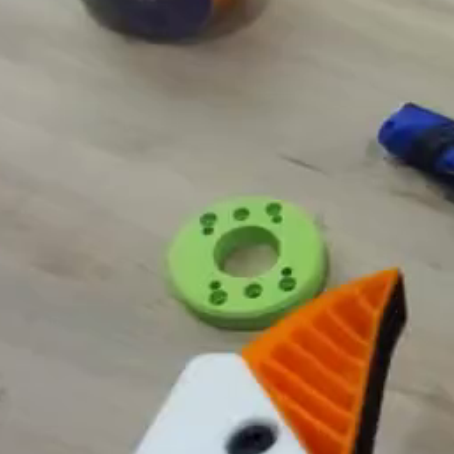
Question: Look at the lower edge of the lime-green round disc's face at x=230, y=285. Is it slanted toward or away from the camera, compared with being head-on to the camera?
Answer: Toward the camera

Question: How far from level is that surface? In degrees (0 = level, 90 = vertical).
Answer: 11 deg

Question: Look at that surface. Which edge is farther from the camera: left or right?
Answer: The left edge

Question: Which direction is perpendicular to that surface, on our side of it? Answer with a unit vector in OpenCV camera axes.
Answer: [-0.20, -0.48, -0.85]

